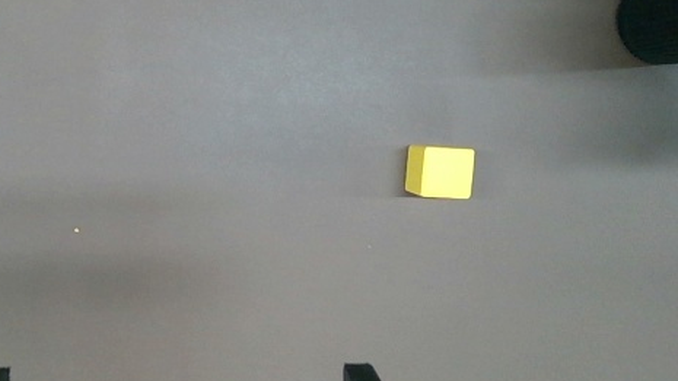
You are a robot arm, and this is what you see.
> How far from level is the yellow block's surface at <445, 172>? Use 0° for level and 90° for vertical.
5 deg
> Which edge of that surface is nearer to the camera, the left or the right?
left
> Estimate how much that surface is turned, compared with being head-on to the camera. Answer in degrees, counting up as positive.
-1
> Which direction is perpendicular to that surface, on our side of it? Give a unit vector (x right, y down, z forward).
(0.17, 0.05, -0.98)
